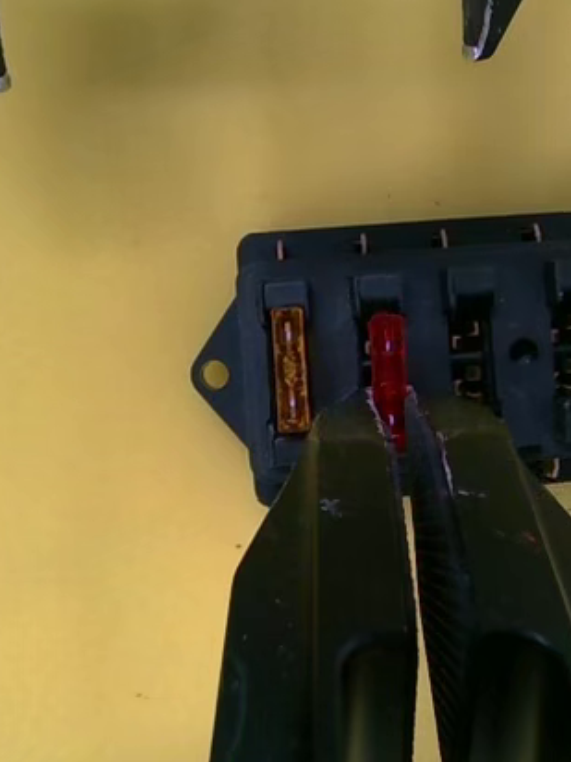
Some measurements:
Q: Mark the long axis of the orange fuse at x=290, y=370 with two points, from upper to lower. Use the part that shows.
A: x=286, y=306 and x=295, y=434
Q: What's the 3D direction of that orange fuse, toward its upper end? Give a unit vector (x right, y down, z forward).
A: (-0.07, -1.00, 0.02)
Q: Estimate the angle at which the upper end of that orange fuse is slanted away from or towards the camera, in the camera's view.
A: Away from the camera by 2 deg
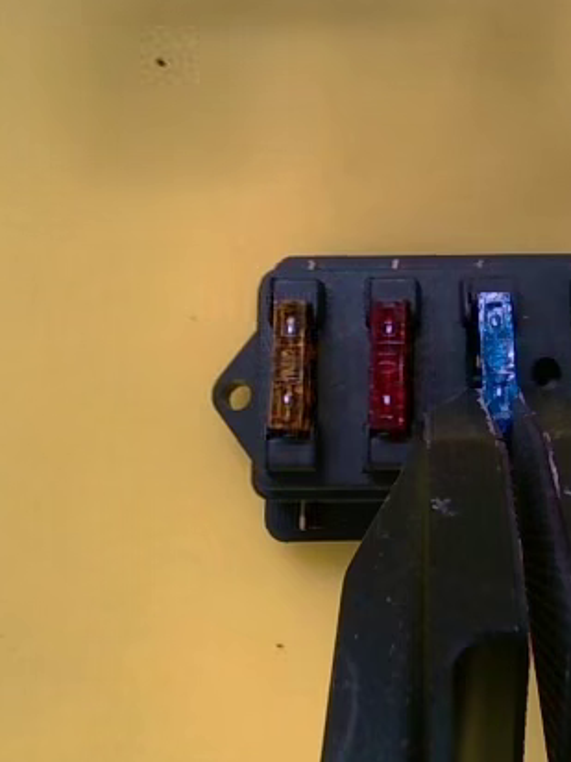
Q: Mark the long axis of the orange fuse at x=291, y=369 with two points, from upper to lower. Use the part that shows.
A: x=292, y=300 and x=291, y=439
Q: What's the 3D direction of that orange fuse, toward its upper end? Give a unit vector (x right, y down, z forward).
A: (0.00, -0.98, 0.19)
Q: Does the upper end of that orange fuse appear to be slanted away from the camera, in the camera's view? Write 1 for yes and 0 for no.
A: 1
